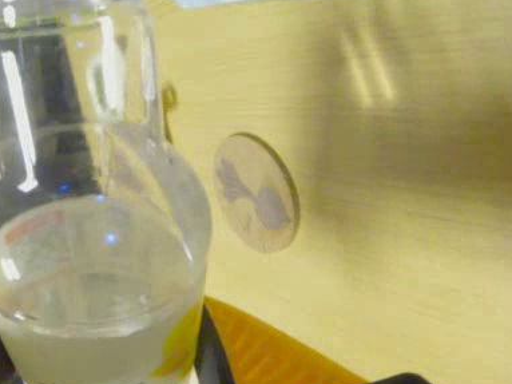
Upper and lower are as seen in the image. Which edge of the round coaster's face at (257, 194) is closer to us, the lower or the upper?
Upper.

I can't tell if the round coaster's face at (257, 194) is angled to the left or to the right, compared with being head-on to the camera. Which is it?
Left.

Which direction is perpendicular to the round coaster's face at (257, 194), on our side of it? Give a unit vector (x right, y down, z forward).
[-0.75, 0.33, -0.57]

